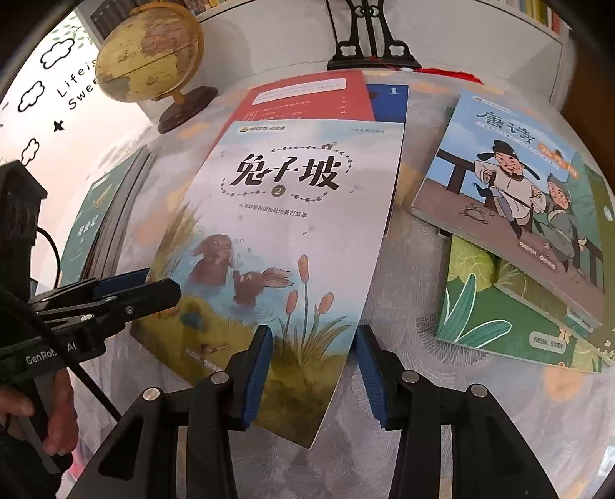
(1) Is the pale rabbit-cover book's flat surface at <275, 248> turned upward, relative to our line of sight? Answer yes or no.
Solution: Yes
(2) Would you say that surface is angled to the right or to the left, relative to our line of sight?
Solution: Left
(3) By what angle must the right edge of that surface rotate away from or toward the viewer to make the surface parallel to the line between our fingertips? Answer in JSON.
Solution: {"turn": "away", "degrees": 13}
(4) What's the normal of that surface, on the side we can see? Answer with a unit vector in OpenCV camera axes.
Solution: x=-0.22, y=-0.40, z=-0.89
